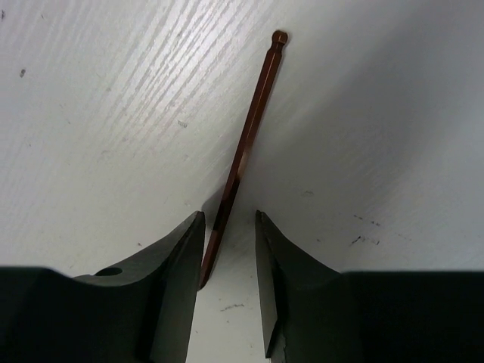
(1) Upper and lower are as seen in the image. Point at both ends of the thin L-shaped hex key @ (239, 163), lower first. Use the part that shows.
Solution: (199, 288) and (282, 31)
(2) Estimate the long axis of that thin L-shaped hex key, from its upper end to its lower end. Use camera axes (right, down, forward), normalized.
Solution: [-0.29, 0.85, 0.44]
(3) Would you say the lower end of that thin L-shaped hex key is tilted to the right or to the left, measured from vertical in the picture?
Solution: left
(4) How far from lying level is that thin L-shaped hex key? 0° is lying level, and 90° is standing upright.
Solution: 1 deg
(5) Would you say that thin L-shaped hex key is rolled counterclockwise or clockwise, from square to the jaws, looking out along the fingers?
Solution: CW
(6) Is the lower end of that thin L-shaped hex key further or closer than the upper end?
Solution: further
